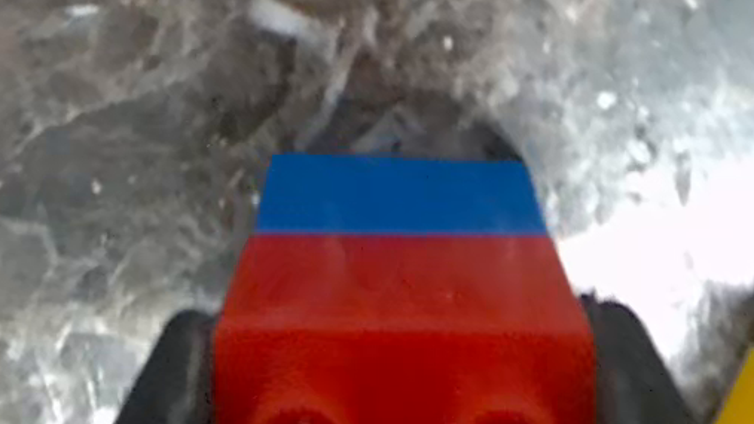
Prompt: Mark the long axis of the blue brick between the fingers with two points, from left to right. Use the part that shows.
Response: (257, 195) and (545, 199)

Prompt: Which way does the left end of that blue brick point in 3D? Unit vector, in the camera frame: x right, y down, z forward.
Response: (-1.00, -0.01, -0.01)

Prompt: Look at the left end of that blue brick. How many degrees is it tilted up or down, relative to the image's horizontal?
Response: 1° up

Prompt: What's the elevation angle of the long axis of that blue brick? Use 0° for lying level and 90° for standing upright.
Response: 0°

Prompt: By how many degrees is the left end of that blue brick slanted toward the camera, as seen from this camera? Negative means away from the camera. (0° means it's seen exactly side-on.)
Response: 2

